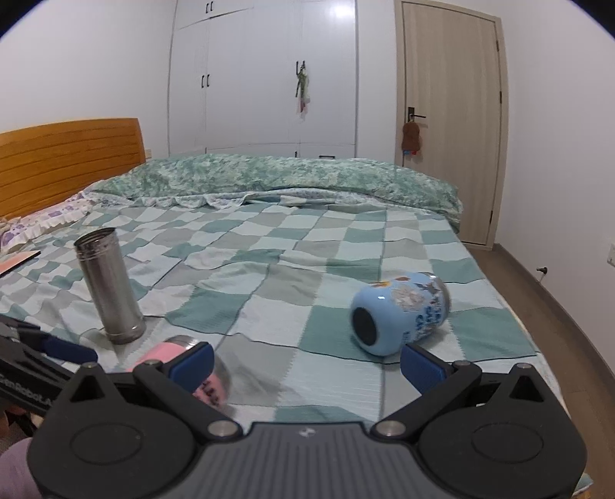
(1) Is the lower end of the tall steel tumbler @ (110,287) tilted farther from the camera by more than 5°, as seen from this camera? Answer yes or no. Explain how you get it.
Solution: Ends: lower (134,340); upper (91,231)
Axis, upper to lower (right, down, forward): x=0.07, y=0.91, z=0.40
Result: yes
